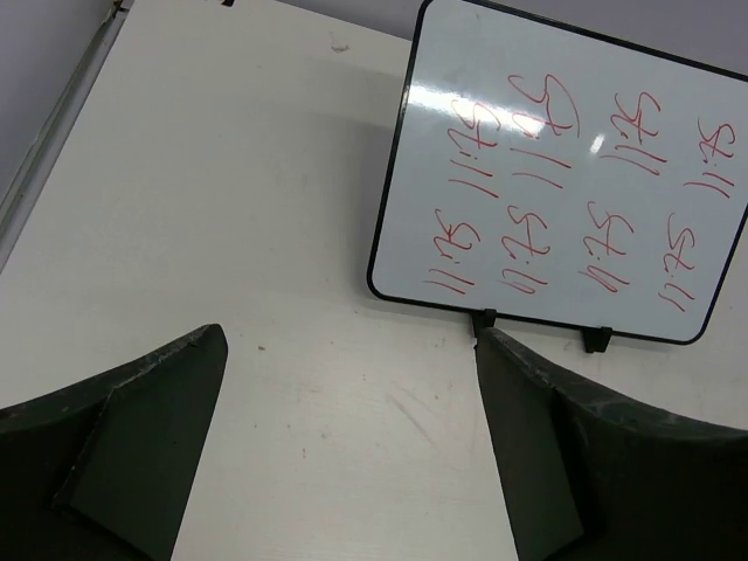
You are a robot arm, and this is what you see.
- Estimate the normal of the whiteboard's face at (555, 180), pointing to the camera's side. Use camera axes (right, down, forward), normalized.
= x=0.16, y=0.23, z=-0.96
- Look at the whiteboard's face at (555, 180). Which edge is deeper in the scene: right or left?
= right
